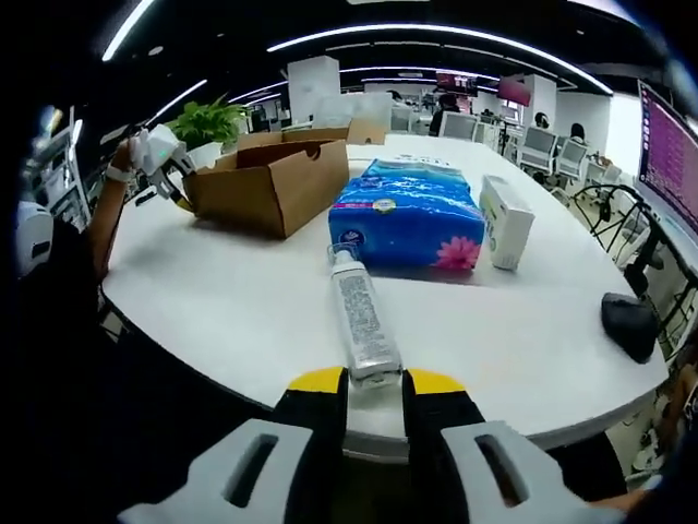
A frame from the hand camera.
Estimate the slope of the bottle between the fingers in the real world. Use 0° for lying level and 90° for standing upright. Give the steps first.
Ends: upper (341, 243); lower (380, 388)
Axis, lower to upper (right, down, forward): (-0.16, -0.57, 0.80)
Up: (-0.08, -0.78, -0.62)
Result: 2 degrees
